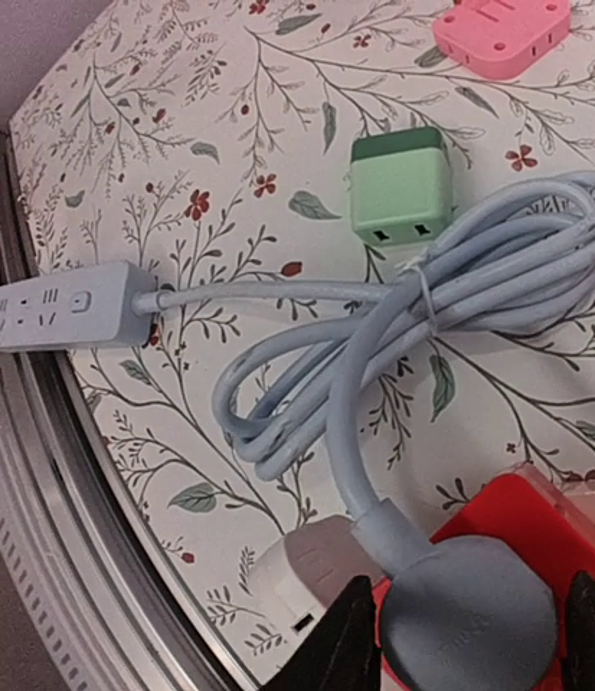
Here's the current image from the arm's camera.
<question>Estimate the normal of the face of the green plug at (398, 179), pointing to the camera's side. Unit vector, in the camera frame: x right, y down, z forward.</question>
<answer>x=-0.47, y=-0.13, z=-0.87</answer>
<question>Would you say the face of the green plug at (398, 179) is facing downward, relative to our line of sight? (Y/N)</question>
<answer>N</answer>
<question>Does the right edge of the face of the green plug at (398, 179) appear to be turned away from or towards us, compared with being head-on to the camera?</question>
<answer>Towards</answer>
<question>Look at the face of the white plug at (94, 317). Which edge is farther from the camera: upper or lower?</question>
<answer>Upper</answer>
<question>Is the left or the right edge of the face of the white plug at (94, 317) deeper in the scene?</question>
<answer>Left</answer>
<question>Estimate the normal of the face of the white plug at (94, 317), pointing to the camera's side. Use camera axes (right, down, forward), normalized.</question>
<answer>x=-0.46, y=-0.15, z=-0.87</answer>
